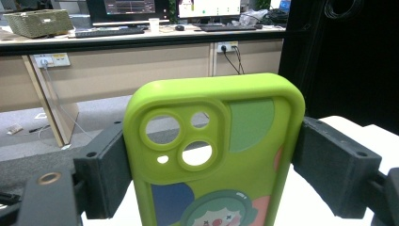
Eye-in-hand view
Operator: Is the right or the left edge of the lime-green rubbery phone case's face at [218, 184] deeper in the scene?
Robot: right
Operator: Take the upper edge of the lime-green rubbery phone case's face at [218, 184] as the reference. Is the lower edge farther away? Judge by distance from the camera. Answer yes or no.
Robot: yes
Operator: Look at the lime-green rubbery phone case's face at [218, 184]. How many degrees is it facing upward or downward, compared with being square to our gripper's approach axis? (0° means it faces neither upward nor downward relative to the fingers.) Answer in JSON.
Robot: {"direction": "down", "degrees": 6}
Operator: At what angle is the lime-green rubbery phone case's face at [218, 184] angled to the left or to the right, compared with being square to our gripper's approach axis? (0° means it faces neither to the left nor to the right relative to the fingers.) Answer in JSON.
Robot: {"direction": "right", "degrees": 10}
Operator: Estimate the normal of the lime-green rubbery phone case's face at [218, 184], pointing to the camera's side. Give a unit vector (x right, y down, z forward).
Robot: (0.18, 0.39, -0.90)
